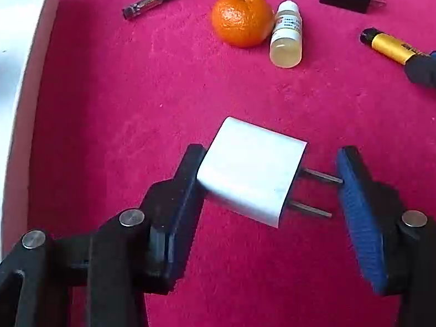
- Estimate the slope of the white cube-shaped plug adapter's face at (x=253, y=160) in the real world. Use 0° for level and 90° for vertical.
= 9°
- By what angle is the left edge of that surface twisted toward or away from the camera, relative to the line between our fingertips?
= 2° toward
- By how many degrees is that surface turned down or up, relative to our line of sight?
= 23° up
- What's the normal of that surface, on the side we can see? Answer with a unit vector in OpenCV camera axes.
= x=-0.09, y=-0.38, z=-0.92
